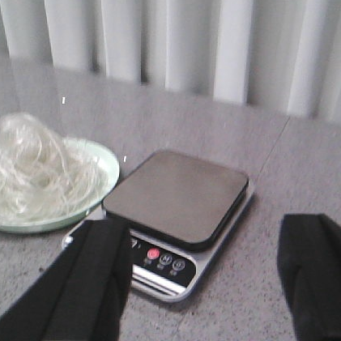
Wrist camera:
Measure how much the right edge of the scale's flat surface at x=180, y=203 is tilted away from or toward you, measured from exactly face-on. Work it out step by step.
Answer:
Normal (right, down, forward): (-0.01, -0.82, -0.57)
Result: 0 degrees.
